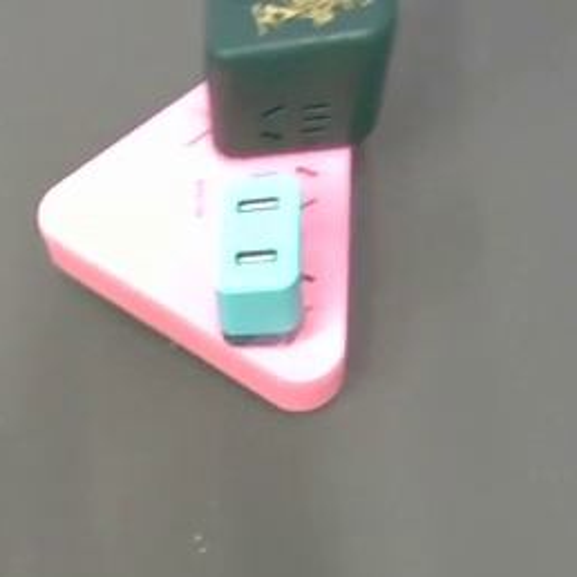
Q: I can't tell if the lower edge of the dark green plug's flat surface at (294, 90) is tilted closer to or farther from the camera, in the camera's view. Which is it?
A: Farther from the camera
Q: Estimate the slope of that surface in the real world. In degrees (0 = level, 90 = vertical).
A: 88°
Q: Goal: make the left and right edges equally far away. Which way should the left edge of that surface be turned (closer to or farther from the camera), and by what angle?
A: Turn it farther from the camera by 3°
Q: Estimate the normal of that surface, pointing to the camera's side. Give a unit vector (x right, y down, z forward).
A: (0.00, 0.88, -0.48)
